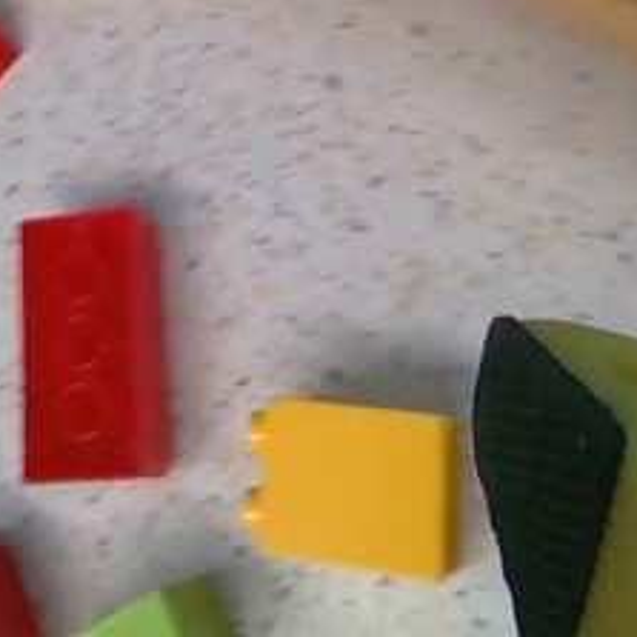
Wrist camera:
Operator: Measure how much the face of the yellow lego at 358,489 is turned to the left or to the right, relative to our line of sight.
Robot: Left by 11 degrees
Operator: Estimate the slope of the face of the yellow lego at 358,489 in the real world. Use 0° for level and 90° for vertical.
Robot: 1 degree
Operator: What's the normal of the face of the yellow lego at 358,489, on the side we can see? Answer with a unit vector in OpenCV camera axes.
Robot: x=-0.22, y=-0.10, z=-0.97
